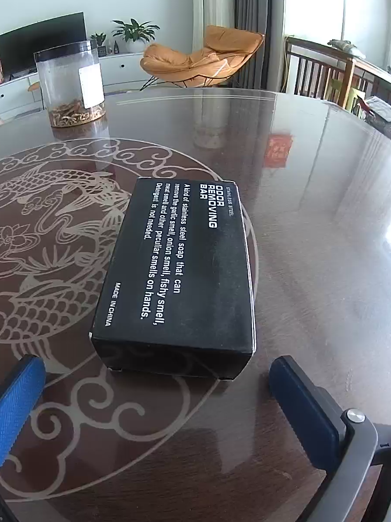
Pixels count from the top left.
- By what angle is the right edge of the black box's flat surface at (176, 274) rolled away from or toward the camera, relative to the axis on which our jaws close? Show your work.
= Normal (right, down, forward): x=0.09, y=-0.66, z=-0.75
Line between the fingertips: x=0.99, y=0.01, z=0.15
Result: toward the camera by 2°
